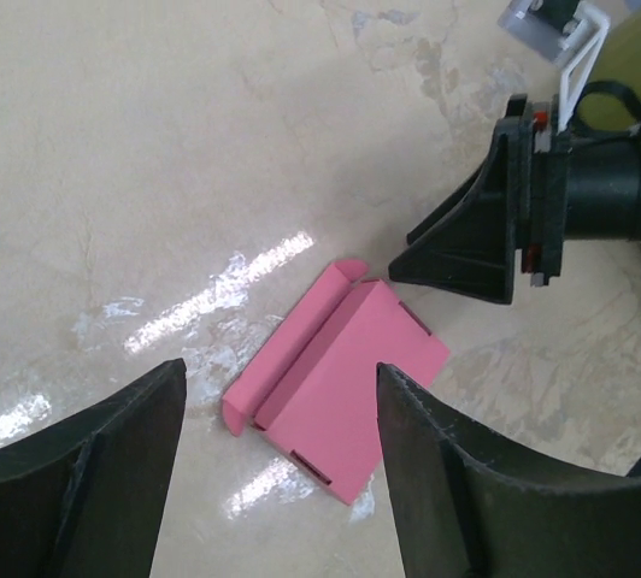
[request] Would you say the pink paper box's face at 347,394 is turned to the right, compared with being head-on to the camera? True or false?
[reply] True
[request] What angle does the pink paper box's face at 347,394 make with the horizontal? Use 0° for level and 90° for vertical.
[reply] 6°
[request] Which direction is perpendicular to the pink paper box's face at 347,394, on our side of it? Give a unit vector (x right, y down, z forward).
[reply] (0.41, -0.12, -0.91)
